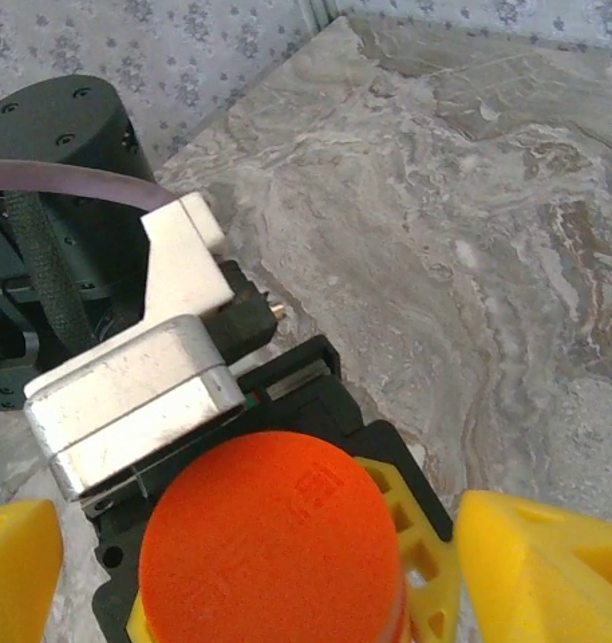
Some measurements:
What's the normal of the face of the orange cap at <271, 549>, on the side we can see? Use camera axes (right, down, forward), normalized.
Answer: (-0.10, -0.68, -0.73)
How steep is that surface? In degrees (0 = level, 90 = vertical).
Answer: 15°.
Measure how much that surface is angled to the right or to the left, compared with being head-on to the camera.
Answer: 9° left.
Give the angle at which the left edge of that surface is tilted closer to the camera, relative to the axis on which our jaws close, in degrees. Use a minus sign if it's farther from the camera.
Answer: -9
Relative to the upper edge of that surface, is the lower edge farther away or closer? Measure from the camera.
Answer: Closer.
